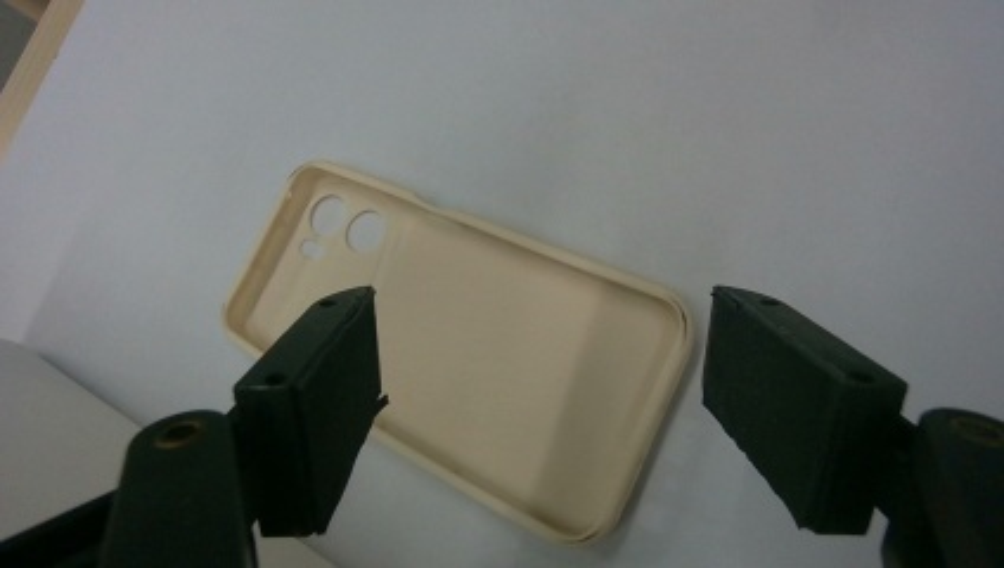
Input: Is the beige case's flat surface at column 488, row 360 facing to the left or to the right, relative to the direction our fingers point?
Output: left
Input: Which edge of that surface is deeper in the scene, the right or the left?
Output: left
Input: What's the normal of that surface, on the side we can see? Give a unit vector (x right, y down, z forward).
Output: [-0.32, -0.26, -0.91]
